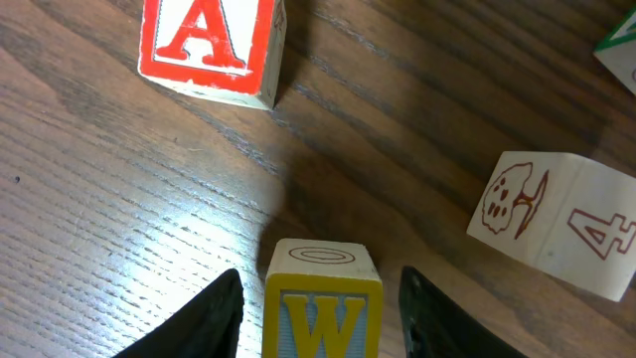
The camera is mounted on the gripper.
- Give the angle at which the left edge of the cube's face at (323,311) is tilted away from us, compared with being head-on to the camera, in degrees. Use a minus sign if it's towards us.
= -3
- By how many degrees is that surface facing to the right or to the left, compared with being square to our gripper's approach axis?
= 2 degrees to the right.
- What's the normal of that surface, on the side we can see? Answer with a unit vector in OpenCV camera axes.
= [0.03, 0.06, -1.00]
